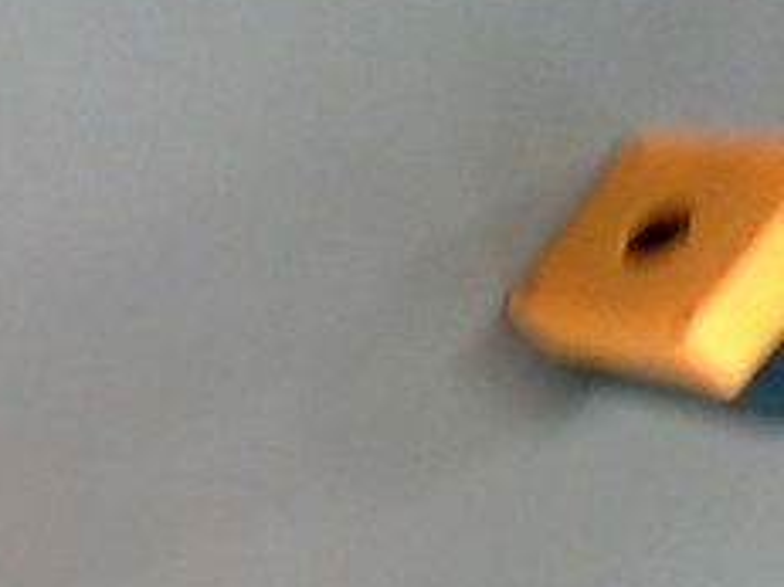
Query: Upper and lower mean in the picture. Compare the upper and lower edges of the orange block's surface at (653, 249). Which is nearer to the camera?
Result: Lower.
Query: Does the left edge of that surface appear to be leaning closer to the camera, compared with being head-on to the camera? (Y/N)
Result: N
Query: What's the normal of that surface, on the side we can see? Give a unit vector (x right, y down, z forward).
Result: (-0.57, -0.54, -0.62)
